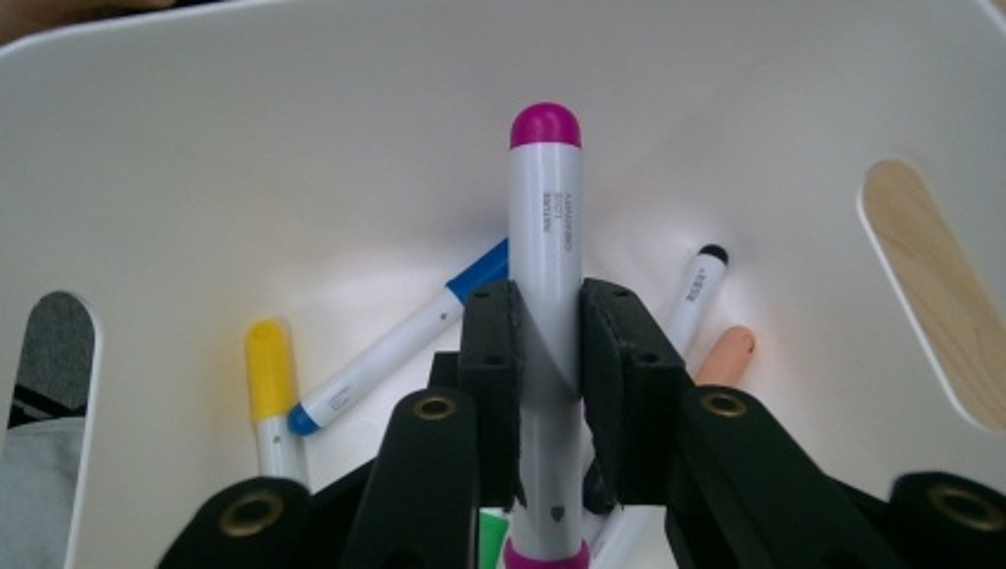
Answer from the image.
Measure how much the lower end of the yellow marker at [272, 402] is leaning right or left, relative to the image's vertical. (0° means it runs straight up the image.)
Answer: 6° right
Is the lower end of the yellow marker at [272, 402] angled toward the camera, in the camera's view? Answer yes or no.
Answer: Yes
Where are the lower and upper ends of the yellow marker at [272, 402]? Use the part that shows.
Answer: [281, 488] and [264, 320]
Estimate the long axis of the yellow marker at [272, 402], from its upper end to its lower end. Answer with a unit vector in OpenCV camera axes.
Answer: x=0.24, y=0.92, z=-0.32
